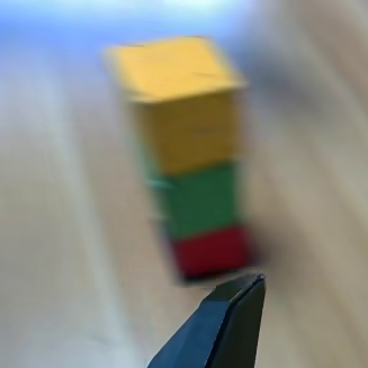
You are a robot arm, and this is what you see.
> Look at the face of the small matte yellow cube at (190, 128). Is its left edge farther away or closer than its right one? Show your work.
Normal (right, down, forward): [0.24, 0.59, -0.77]
Result: closer
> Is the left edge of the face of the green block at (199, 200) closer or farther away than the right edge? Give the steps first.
Normal (right, down, forward): [0.23, 0.62, -0.75]
Result: closer
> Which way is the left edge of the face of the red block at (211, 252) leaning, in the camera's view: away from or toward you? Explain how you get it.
Normal (right, down, forward): [0.19, 0.63, -0.75]
Result: toward me
